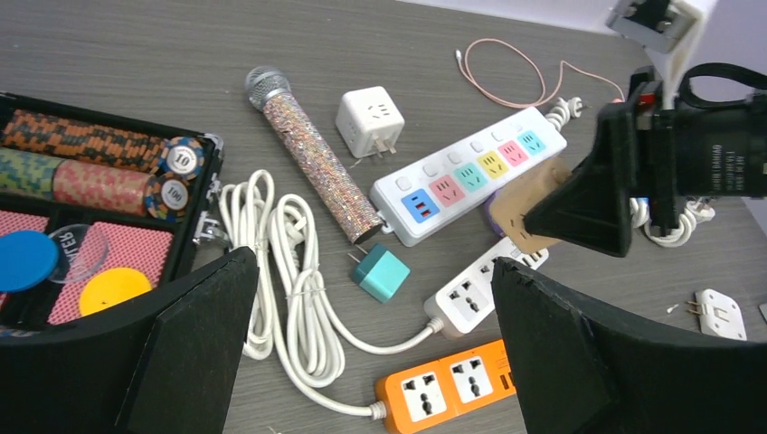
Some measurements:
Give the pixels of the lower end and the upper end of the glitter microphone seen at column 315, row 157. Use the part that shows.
column 370, row 236 and column 253, row 69
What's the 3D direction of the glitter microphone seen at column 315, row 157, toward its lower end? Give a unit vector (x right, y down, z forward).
[0.57, 0.80, -0.21]
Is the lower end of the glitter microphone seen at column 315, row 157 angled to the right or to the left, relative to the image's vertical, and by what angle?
To the right by 35°.
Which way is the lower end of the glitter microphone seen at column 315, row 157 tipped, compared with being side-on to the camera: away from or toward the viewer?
Toward the viewer.
